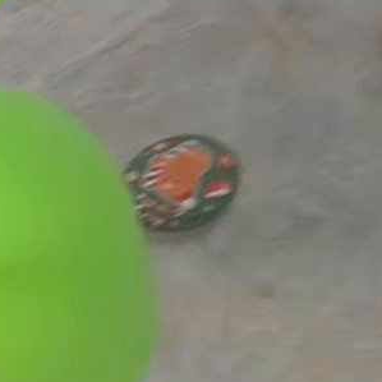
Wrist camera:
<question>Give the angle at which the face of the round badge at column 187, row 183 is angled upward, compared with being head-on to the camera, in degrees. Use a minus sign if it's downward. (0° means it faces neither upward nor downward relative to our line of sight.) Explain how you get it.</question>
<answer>Normal (right, down, forward): [0.06, -0.55, -0.83]
Result: 34</answer>
